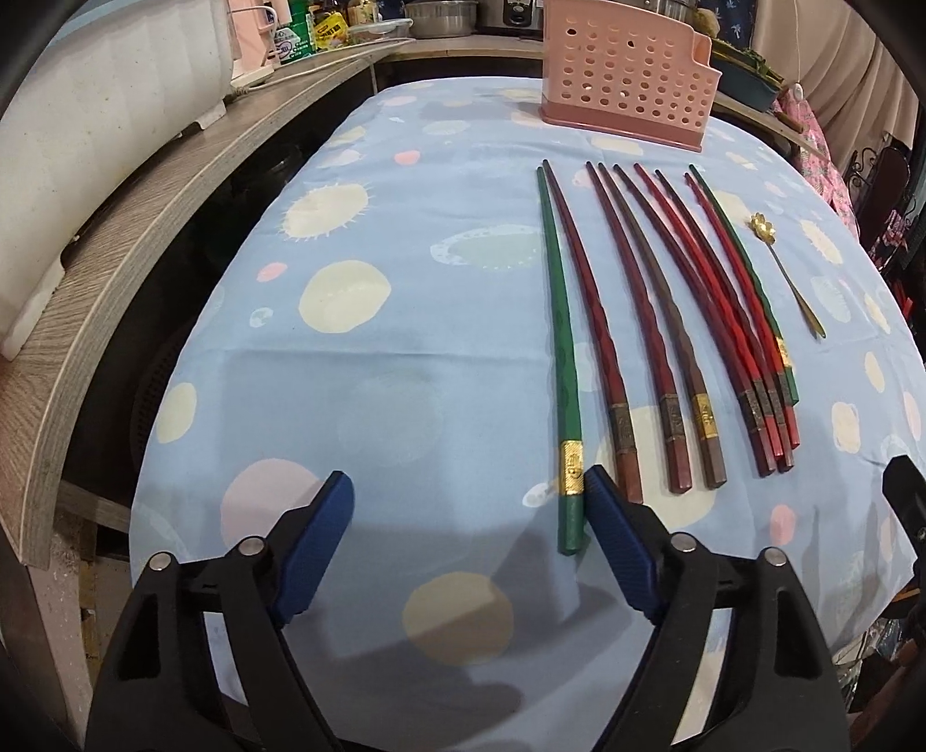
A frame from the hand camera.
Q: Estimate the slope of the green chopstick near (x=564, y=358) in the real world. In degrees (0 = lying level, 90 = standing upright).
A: 0 deg
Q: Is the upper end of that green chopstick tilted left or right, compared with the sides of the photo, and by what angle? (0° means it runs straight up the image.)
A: left by 5 deg
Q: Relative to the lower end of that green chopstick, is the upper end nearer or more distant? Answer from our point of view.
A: more distant
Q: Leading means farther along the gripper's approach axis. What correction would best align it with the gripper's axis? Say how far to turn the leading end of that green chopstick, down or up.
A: turn it down by 45 deg
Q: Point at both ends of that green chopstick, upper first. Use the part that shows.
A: (x=538, y=163) and (x=569, y=555)
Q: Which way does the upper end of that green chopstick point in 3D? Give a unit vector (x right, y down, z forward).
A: x=0.08, y=-0.87, z=0.49
